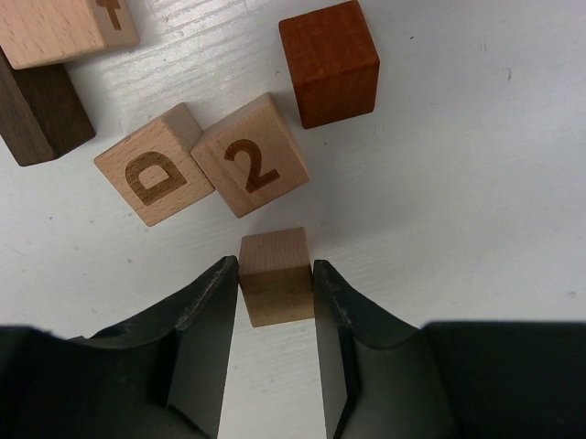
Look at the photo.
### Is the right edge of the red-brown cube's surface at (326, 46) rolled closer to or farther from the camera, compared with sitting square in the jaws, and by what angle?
8 degrees closer

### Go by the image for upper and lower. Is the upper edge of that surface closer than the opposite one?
No

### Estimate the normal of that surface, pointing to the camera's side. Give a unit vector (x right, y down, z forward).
[-0.13, -0.26, -0.96]

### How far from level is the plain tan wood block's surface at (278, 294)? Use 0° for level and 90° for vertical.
3 degrees

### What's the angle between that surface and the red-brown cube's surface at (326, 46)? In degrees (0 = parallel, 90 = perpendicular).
46 degrees

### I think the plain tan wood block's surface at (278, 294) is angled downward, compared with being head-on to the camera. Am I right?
Yes

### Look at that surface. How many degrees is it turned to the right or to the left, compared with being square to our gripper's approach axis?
1 degree right

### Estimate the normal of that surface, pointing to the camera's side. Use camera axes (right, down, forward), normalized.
[0.01, 0.49, -0.87]

